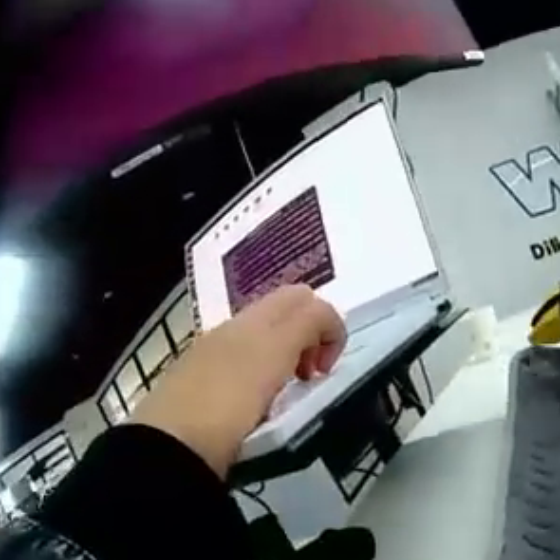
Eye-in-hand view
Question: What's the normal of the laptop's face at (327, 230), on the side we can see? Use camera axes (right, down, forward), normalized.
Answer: (-0.71, -0.12, -0.70)

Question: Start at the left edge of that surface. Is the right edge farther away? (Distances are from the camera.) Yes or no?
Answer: No

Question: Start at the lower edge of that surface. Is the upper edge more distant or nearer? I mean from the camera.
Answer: More distant

